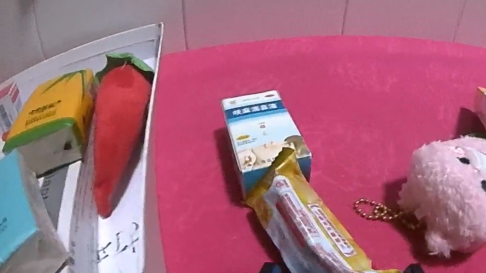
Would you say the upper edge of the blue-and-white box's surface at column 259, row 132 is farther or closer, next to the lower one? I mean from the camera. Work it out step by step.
Normal (right, down, forward): x=-0.09, y=-0.76, z=-0.64
Result: Farther.
